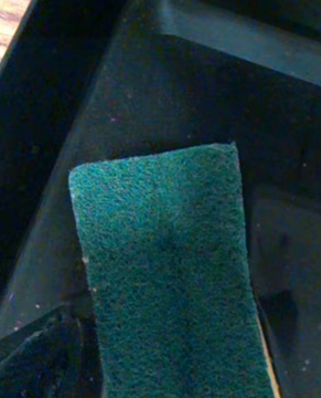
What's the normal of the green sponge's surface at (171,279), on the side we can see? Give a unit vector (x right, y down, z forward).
(-0.12, -0.17, -0.98)
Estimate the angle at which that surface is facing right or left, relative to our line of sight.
5° left
